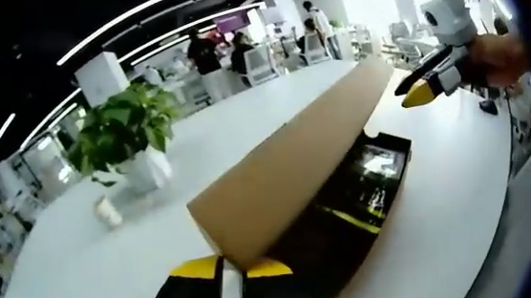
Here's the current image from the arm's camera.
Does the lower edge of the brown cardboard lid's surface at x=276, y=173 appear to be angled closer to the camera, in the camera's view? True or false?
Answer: True.
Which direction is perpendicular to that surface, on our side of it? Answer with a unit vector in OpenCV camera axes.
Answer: (0.07, -0.65, -0.75)
